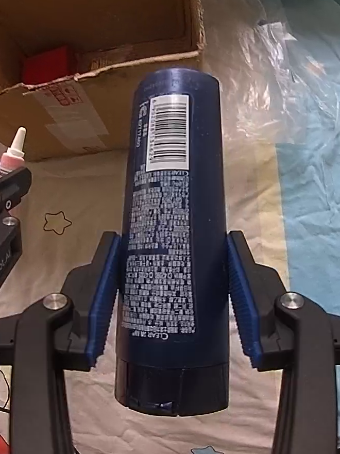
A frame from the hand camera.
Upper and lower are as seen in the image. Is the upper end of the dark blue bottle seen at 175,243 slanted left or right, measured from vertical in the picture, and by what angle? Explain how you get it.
Ends: upper 179,68; lower 169,415
Result: right by 2°
